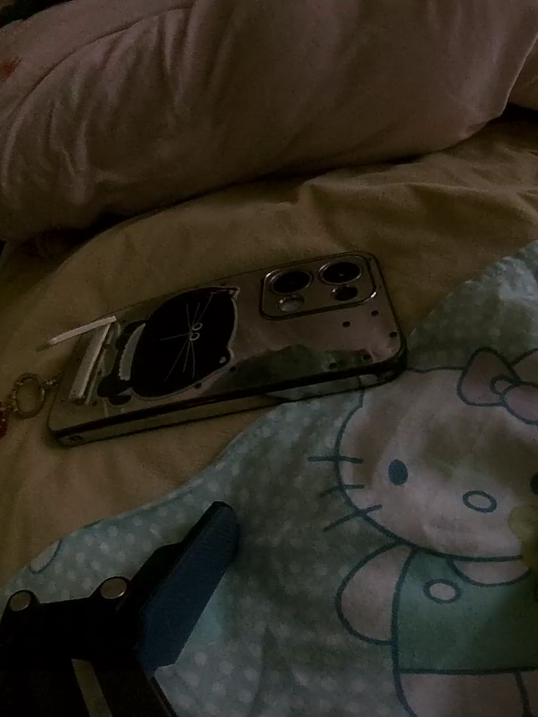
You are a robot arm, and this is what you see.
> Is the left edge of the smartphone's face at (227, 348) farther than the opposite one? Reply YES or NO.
YES
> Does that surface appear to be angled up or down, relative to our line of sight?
up
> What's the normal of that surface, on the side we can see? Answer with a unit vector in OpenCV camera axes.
(-0.28, -0.61, -0.74)
